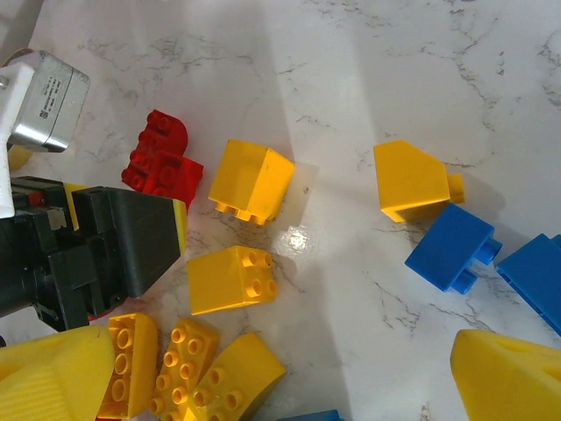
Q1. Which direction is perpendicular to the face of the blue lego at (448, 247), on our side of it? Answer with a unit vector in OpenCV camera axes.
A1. [-0.49, -0.21, -0.84]

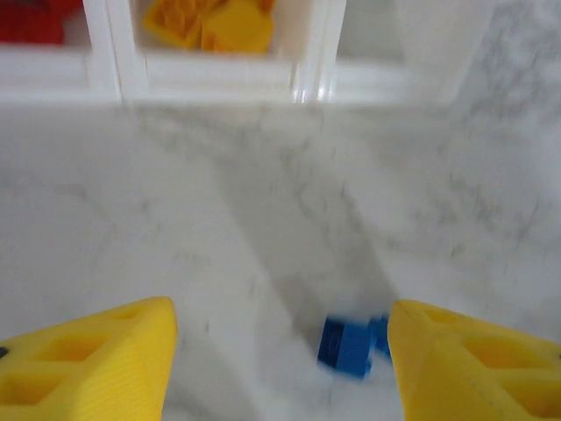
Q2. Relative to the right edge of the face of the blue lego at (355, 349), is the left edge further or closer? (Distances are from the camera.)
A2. Closer.

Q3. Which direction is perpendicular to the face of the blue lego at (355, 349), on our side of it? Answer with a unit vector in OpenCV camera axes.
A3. [0.24, -0.24, -0.94]

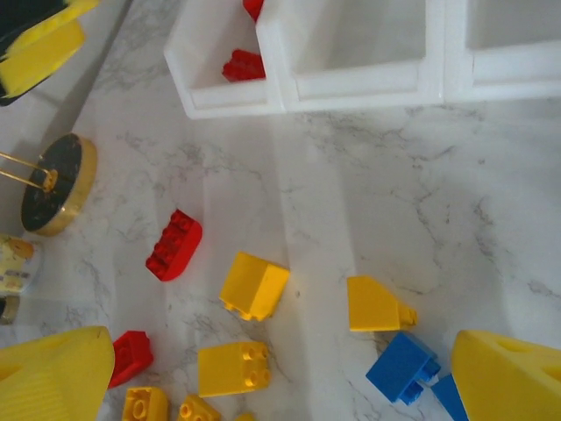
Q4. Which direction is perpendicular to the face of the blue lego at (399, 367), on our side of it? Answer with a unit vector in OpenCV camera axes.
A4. [-0.49, -0.33, -0.81]

